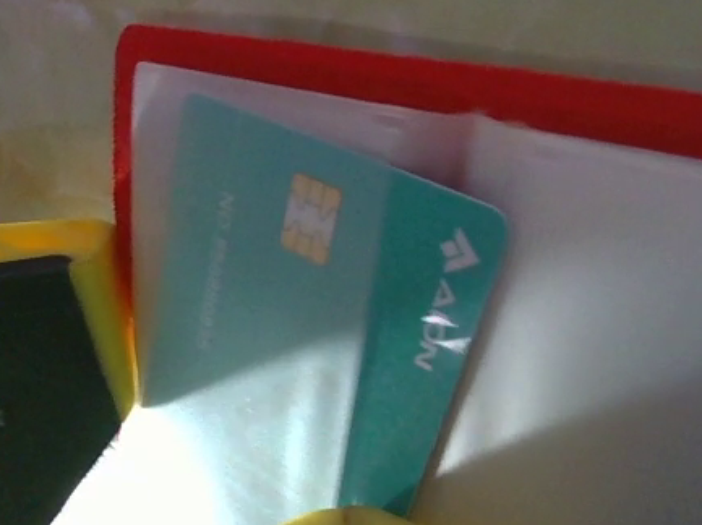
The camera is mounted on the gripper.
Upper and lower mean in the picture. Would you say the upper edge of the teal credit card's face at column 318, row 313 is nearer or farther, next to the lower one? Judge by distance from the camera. Nearer
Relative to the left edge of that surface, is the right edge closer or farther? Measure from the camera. Closer
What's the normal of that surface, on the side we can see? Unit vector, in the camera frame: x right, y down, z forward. (-0.57, 0.18, -0.80)
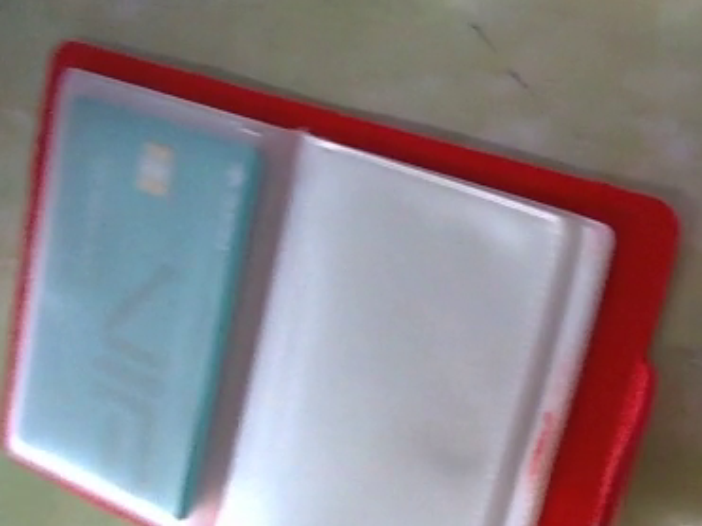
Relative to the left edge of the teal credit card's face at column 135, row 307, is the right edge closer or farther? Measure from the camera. Closer
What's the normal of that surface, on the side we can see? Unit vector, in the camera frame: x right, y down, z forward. (-0.60, 0.00, -0.80)
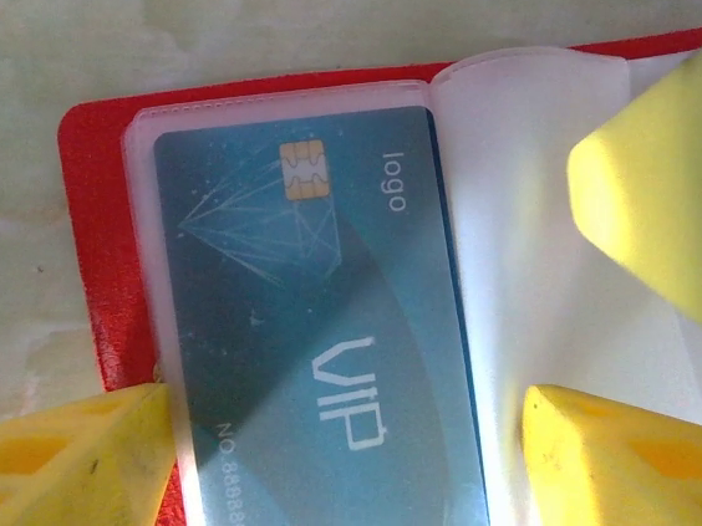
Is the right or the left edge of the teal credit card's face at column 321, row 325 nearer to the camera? Left
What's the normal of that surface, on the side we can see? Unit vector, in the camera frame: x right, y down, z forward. (0.21, -0.01, -0.98)
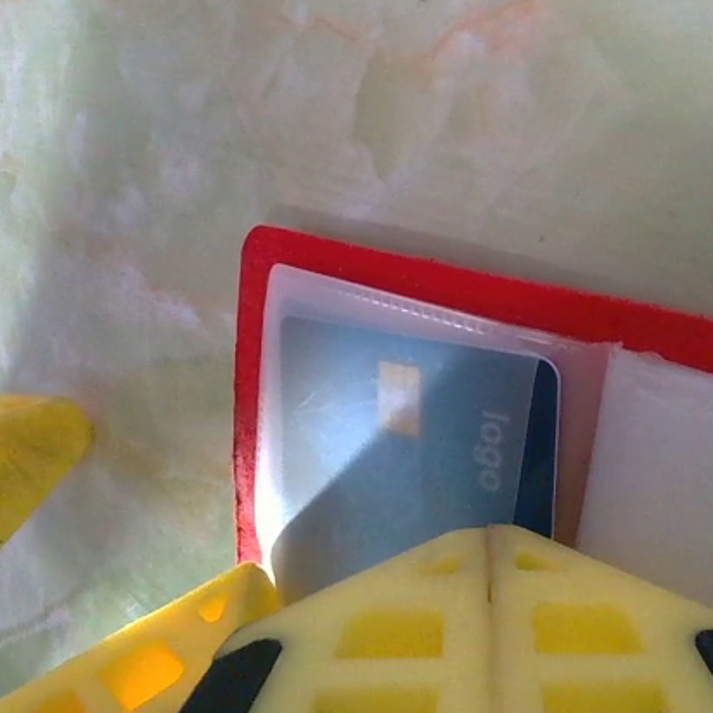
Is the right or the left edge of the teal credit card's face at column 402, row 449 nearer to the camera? Right
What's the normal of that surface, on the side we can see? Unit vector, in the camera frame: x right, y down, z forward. (-0.69, 0.15, -0.71)
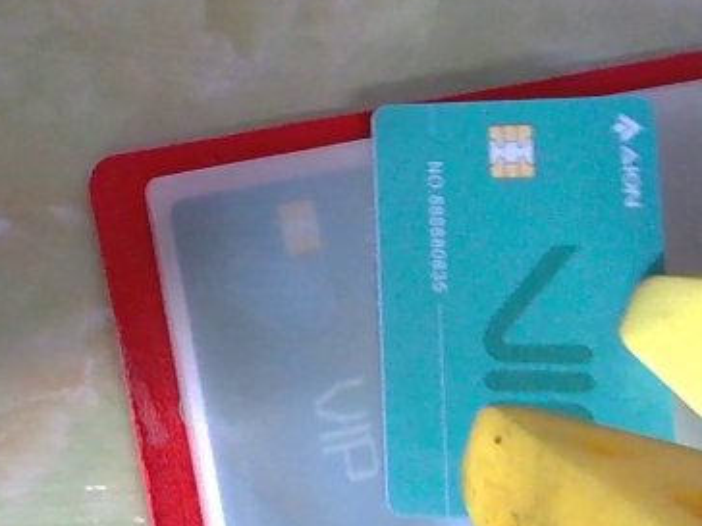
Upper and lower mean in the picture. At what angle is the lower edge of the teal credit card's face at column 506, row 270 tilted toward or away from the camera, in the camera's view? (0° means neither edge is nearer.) 4 degrees away
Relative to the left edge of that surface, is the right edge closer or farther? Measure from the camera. Farther
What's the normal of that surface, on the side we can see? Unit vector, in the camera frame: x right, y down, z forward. (0.14, 0.07, -0.99)
